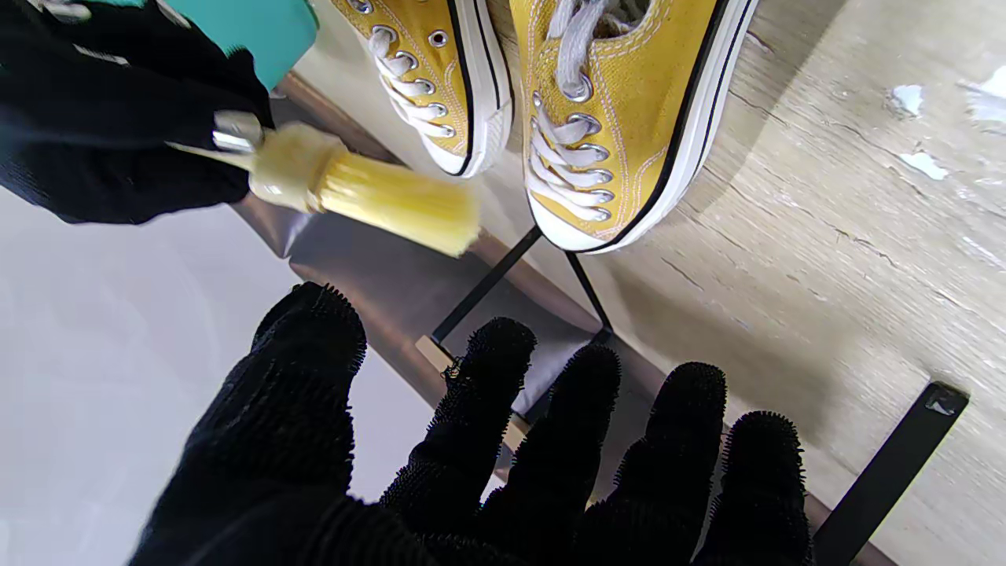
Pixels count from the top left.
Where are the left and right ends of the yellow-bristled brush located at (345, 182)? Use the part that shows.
(175, 120) and (478, 232)
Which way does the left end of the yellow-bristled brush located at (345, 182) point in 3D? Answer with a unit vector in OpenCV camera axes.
(-0.89, -0.30, -0.34)
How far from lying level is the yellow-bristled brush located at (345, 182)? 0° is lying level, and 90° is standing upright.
26 degrees
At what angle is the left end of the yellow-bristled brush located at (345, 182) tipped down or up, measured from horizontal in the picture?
20 degrees up
